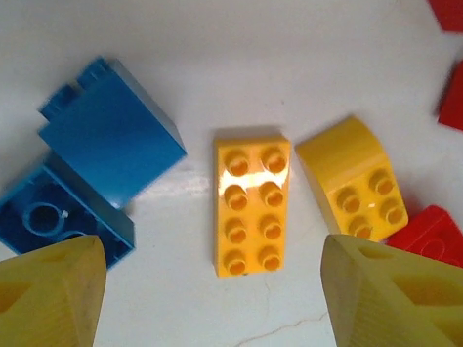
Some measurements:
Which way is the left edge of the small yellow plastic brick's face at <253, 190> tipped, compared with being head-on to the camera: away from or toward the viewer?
Toward
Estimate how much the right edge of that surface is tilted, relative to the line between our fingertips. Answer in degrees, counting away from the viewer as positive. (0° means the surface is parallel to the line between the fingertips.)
11
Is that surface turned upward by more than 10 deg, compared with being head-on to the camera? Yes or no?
No
